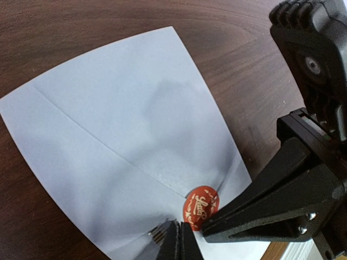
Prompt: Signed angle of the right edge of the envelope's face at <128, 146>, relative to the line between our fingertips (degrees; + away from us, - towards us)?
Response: 34

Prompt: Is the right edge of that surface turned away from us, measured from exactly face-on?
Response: yes

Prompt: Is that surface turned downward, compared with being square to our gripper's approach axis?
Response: no

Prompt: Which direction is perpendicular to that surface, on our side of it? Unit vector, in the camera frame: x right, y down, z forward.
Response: (0.52, -0.13, -0.84)

